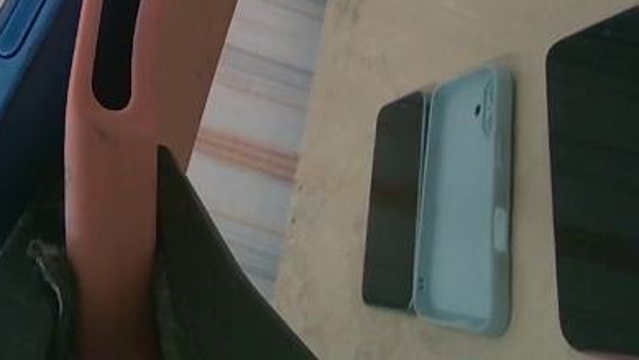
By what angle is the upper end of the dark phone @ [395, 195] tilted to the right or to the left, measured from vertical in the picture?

4° right

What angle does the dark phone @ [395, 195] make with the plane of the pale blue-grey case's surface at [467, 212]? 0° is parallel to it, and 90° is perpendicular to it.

1°

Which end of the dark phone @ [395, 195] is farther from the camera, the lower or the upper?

upper

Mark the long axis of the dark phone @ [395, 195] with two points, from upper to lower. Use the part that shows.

[403, 90] and [386, 309]

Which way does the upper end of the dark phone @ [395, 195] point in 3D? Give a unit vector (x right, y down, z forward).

[0.17, -0.96, 0.21]

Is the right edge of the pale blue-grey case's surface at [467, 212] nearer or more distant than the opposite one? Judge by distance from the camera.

nearer

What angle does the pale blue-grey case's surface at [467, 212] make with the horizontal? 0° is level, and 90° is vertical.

1°

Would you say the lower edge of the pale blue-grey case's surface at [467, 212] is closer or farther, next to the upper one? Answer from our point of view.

closer

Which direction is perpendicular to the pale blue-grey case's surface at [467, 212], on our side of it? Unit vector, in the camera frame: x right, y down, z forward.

[-0.89, -0.26, -0.37]

